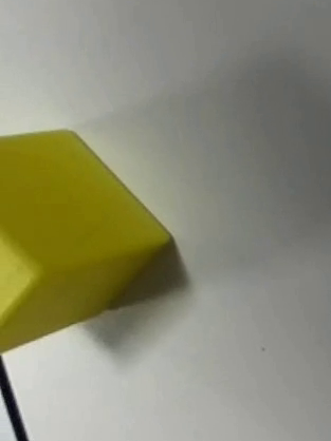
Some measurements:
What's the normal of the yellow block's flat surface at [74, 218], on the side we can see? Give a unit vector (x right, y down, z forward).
x=0.49, y=-0.61, z=-0.62
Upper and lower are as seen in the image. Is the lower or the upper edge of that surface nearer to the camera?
the lower edge
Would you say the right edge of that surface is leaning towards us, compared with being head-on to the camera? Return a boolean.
false
